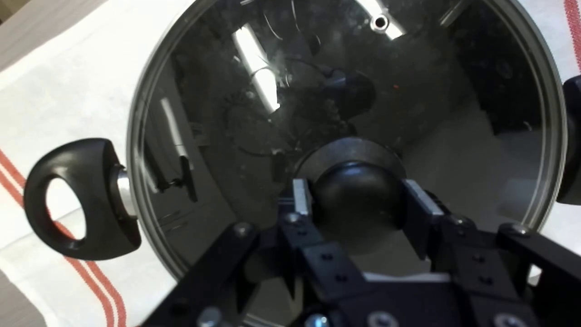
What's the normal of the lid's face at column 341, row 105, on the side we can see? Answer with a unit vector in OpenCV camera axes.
x=-0.02, y=0.26, z=-0.96
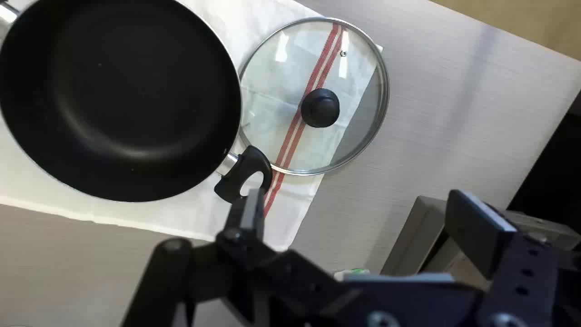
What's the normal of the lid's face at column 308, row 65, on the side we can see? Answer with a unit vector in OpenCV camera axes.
x=0.21, y=0.40, z=-0.89
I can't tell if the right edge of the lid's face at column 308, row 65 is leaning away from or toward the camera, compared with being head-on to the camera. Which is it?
away from the camera
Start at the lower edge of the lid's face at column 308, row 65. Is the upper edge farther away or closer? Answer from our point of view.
closer
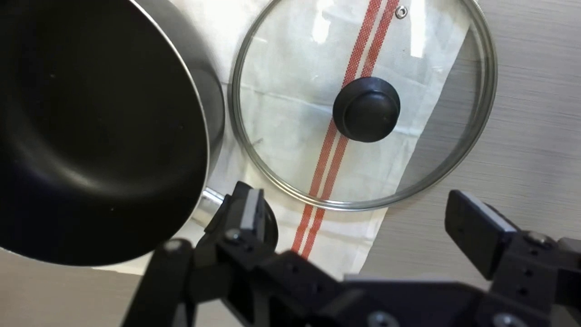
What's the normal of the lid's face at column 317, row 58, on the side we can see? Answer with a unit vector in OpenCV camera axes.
x=-0.04, y=0.43, z=-0.90
